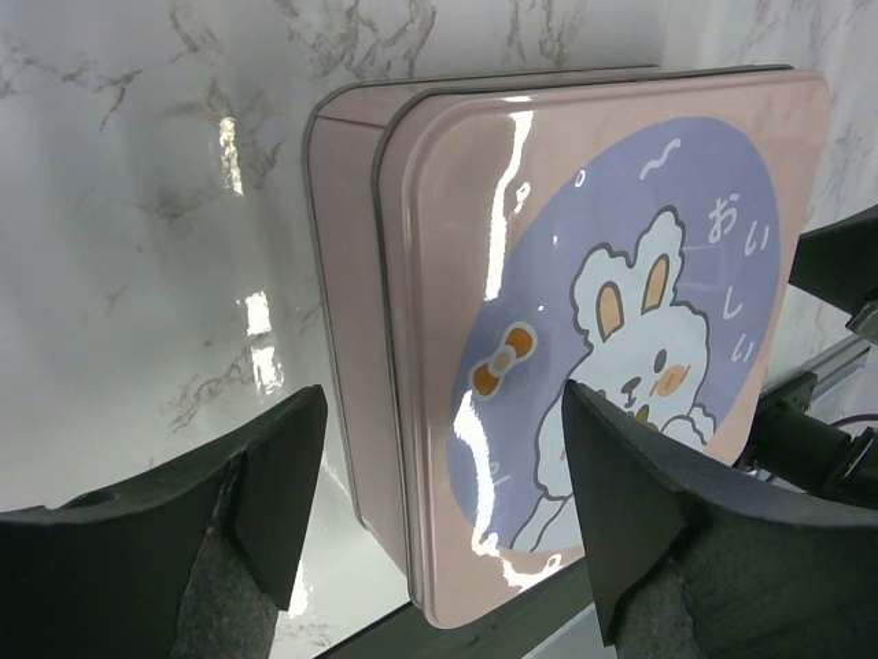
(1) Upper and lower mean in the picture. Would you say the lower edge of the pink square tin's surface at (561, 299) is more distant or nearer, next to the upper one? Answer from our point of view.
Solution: more distant
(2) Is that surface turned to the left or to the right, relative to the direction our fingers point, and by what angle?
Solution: right by 34°
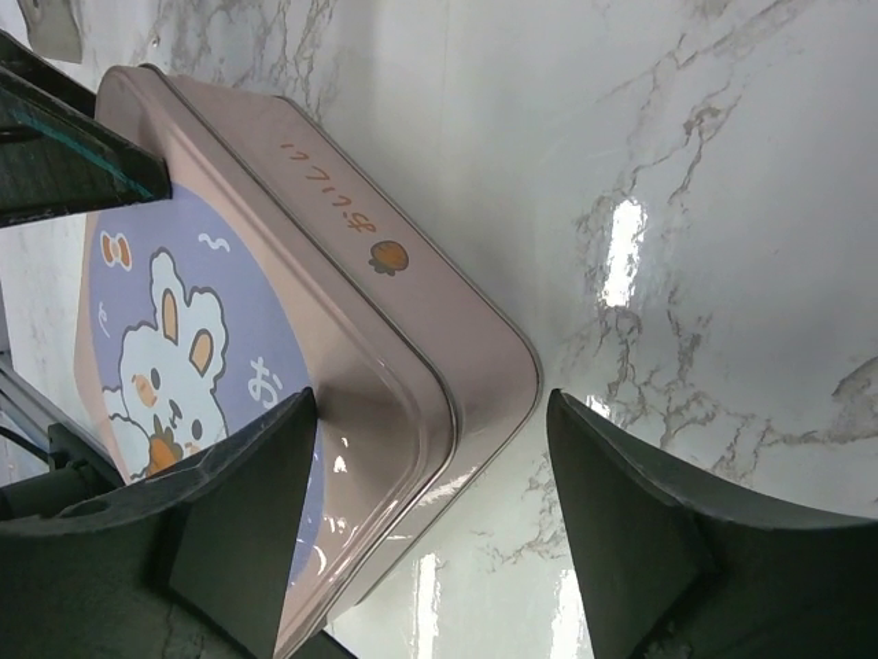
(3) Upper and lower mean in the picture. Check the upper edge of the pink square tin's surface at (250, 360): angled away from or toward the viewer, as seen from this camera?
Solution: toward
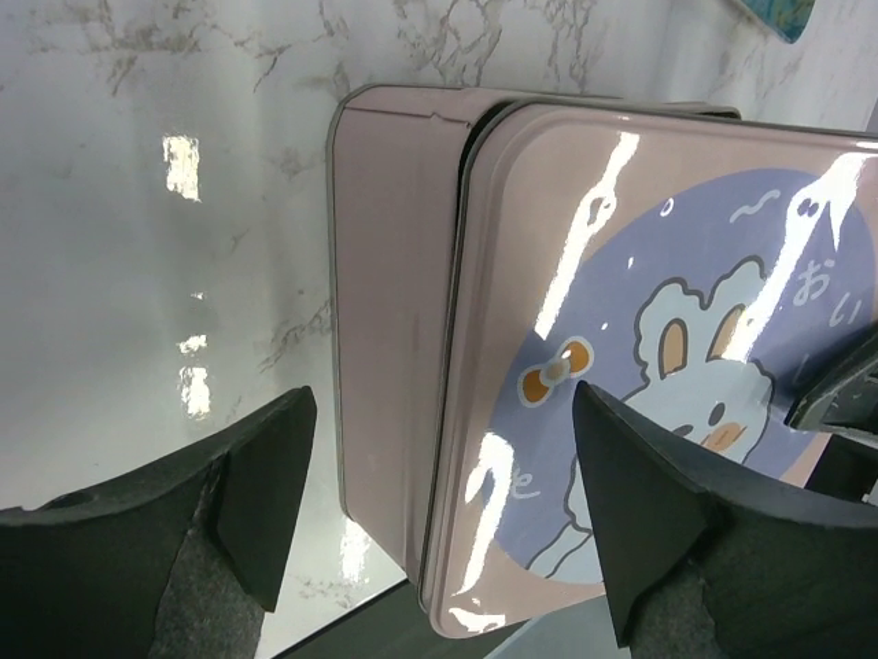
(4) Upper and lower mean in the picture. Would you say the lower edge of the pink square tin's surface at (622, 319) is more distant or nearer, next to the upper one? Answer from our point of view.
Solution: more distant
